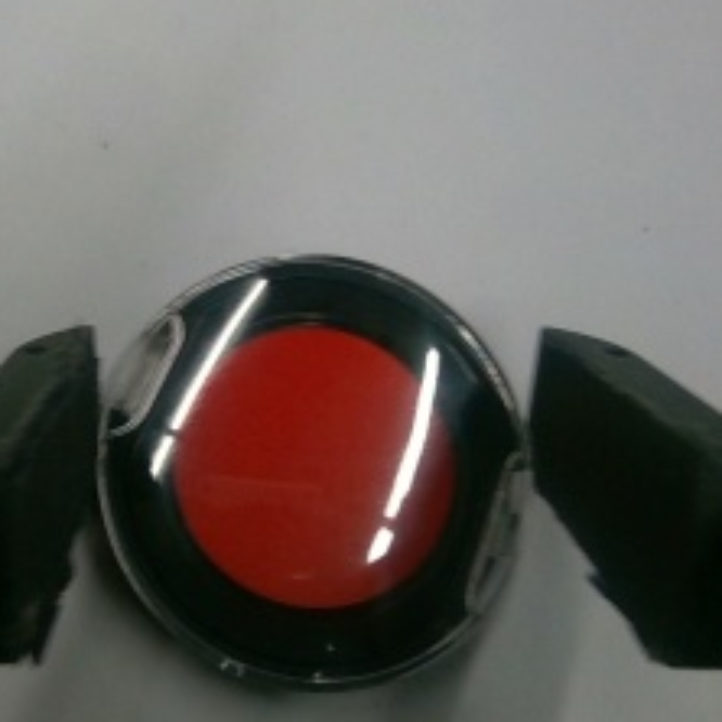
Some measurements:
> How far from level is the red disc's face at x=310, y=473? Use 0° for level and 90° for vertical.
2°
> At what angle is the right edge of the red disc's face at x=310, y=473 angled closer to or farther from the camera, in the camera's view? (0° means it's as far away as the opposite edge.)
farther by 10°
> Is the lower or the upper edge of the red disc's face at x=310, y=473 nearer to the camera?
lower
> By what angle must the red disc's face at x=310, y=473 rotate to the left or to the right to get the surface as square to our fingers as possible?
turn it left by 6°
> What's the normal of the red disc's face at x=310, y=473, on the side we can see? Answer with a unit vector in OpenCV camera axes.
(0.23, -0.31, -0.92)
